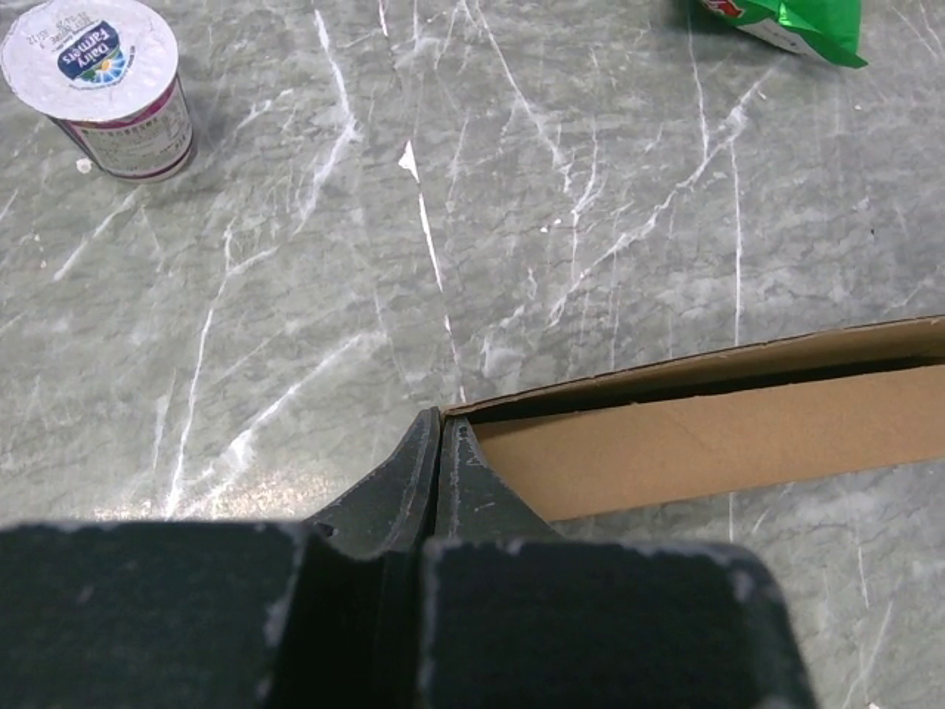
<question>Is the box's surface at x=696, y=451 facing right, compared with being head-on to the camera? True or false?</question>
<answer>True</answer>
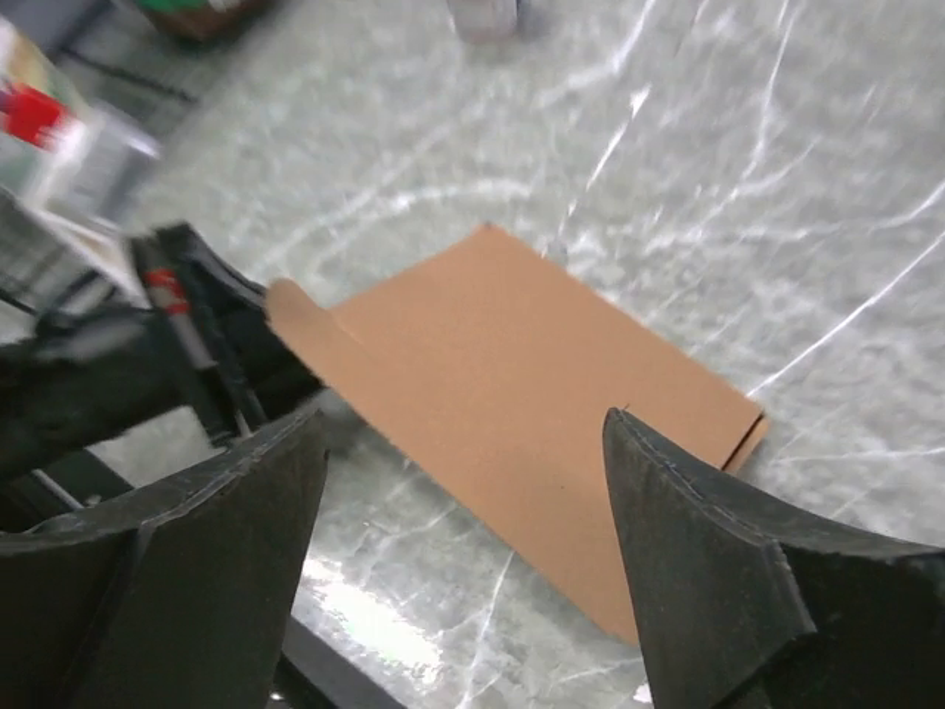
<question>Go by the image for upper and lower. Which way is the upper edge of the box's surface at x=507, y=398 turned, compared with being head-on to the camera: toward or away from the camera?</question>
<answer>Away from the camera</answer>
